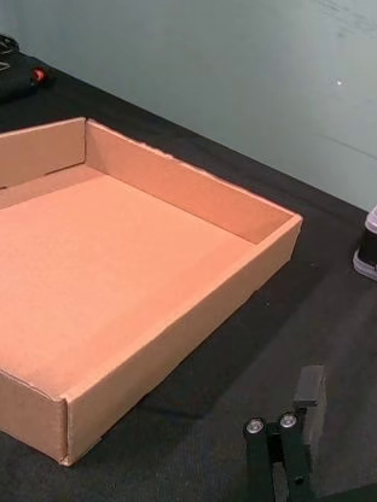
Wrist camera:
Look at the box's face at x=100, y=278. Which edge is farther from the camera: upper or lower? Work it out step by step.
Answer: Normal (right, down, forward): (0.10, -0.80, -0.58)
Result: upper
